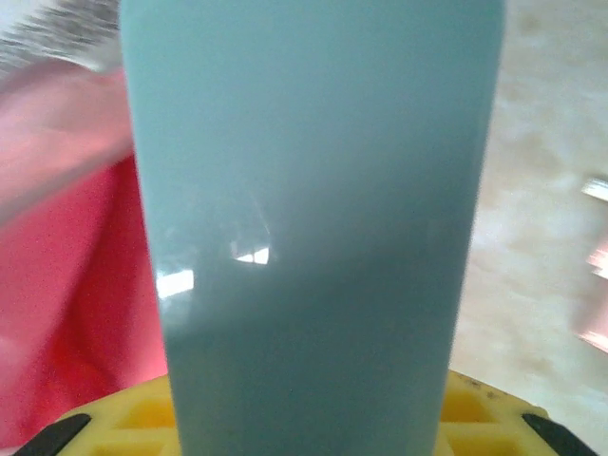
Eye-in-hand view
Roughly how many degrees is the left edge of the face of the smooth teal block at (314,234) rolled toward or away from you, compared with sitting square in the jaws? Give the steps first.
Normal (right, down, forward): x=0.04, y=0.22, z=-0.97
Line between the fingertips: x=1.00, y=0.00, z=0.00
Result: Toward by 2 deg.
